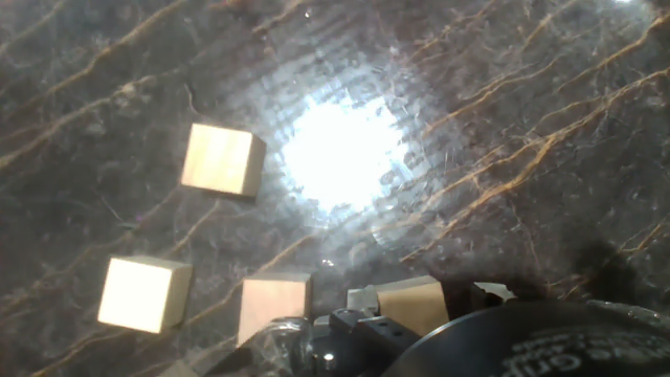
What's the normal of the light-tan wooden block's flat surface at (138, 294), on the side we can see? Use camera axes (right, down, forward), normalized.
[-0.05, -0.08, -1.00]
